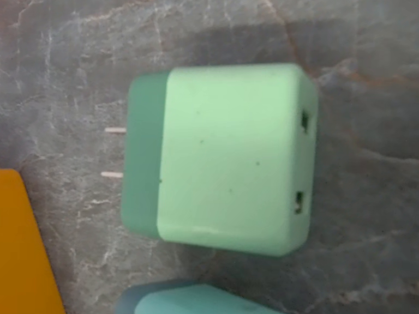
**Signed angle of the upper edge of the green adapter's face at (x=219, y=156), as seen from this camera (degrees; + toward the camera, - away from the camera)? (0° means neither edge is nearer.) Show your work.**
Normal (right, down, forward): (-0.42, -0.07, -0.90)
Result: -5

